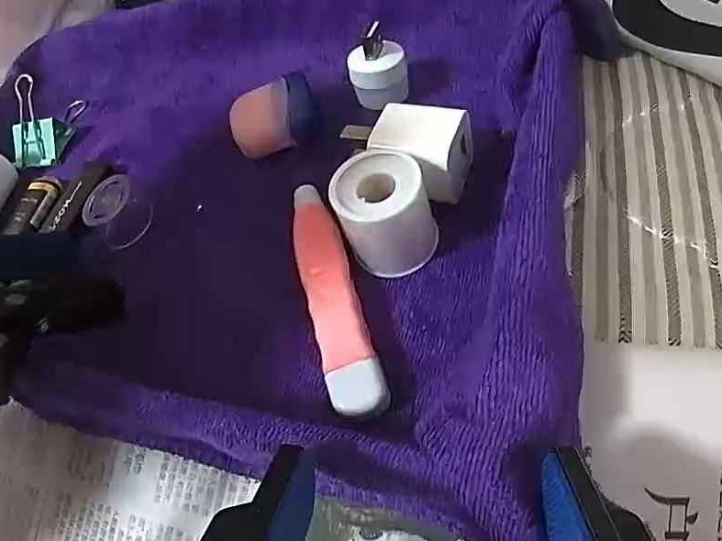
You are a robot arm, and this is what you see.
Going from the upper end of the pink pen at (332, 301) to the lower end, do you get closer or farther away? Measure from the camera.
Closer
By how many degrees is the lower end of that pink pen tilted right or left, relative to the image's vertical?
Right by 15°
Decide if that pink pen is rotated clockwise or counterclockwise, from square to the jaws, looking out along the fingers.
Counterclockwise
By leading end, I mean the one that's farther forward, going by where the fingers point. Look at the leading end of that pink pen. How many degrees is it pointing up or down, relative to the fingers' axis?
Up by 44°
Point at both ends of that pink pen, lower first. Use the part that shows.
(366, 417) and (302, 185)
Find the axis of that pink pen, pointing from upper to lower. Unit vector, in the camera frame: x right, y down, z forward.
[0.25, 0.77, -0.58]
